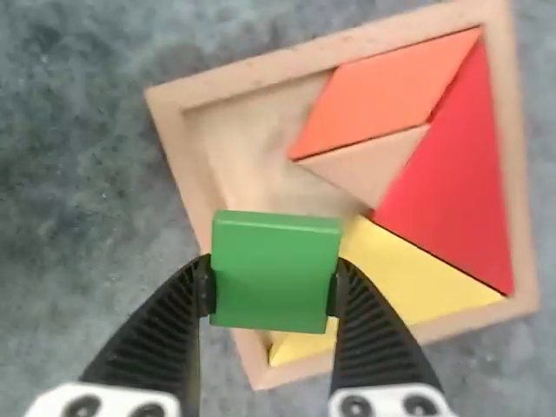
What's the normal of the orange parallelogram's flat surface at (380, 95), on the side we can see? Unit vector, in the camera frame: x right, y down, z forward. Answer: (0.08, 0.27, -0.96)
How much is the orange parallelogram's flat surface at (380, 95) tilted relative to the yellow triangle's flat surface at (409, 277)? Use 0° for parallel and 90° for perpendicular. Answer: 5 degrees.
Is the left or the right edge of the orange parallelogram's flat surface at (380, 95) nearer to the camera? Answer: Left.
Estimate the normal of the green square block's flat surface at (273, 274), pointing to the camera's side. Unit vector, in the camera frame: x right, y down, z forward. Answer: (-0.05, 0.27, -0.96)
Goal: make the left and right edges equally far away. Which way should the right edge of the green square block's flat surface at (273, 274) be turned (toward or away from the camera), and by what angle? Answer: Turn it 4 degrees away from the camera.
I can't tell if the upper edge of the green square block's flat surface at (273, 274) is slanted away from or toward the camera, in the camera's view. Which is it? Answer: Toward.
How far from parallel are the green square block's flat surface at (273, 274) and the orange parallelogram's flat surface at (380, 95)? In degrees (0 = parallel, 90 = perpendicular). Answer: 7 degrees.
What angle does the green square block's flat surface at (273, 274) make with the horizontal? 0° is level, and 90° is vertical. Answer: 9 degrees.
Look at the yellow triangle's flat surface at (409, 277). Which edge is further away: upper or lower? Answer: Lower.
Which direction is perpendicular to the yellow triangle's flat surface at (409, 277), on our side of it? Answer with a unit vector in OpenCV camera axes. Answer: (0.05, 0.35, -0.94)
